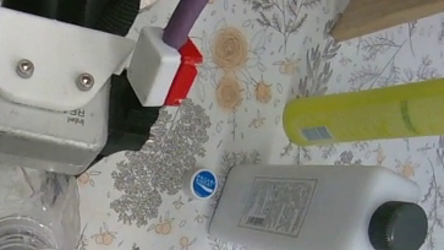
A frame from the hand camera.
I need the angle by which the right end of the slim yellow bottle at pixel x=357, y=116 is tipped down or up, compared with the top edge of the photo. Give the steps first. Ends: right x=443, y=106; left x=284, y=125
Result: Up by 7 degrees.
